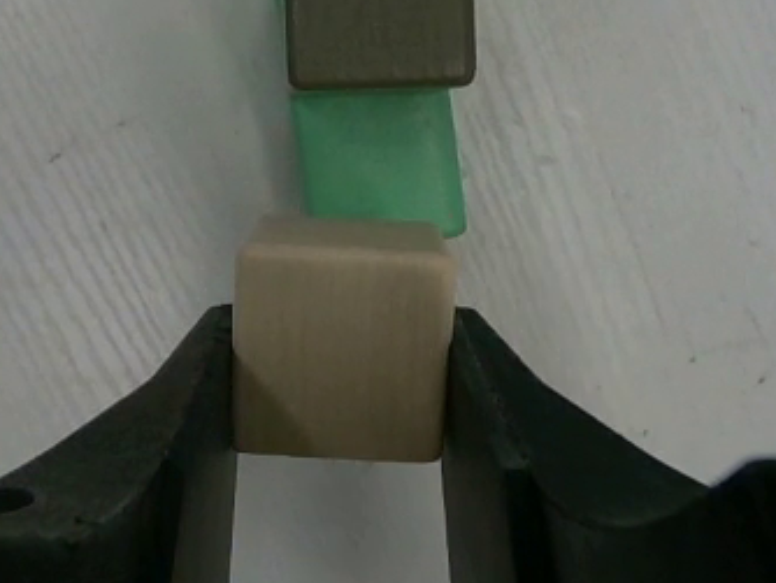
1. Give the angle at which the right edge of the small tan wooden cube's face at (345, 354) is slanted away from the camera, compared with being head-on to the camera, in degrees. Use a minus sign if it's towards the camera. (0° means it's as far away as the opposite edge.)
-3
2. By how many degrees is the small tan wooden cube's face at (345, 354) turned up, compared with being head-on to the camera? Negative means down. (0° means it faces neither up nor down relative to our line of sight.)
-19
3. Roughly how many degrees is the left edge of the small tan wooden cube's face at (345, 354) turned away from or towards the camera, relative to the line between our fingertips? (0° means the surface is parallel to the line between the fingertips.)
Away from the camera by 2°
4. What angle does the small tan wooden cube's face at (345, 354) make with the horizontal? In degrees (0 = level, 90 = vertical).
9°
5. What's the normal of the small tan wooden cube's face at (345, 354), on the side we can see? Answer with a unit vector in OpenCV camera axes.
(0.00, 0.25, -0.97)
